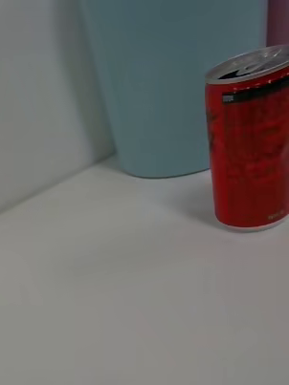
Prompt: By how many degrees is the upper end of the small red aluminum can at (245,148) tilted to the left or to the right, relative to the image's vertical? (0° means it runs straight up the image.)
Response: 4 deg left

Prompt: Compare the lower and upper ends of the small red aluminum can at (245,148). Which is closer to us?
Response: upper

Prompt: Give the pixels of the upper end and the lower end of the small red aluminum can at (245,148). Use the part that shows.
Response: (238,56) and (251,229)

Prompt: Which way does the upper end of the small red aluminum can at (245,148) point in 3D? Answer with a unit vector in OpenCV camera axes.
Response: [-0.25, -0.88, -0.40]

